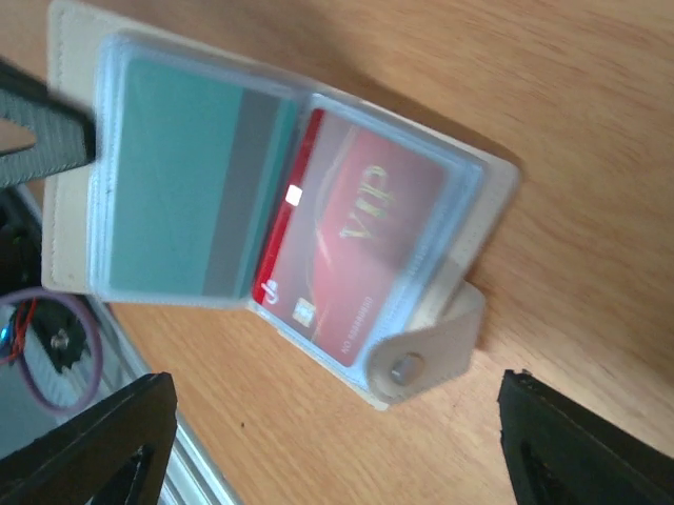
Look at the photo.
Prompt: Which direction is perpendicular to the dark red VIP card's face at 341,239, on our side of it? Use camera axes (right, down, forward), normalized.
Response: x=-0.55, y=0.12, z=-0.83

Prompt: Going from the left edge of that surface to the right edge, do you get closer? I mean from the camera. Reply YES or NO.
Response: YES

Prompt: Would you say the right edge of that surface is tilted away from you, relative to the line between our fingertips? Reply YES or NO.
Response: NO

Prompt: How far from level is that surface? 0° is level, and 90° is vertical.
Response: 3°.

